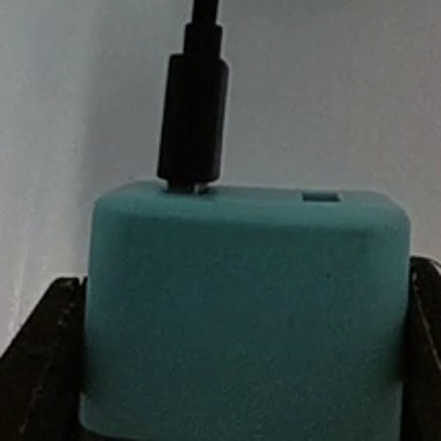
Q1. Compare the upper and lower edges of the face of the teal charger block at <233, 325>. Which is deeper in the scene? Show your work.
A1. Normal (right, down, forward): (-0.03, 0.13, -0.99)
Result: the lower edge

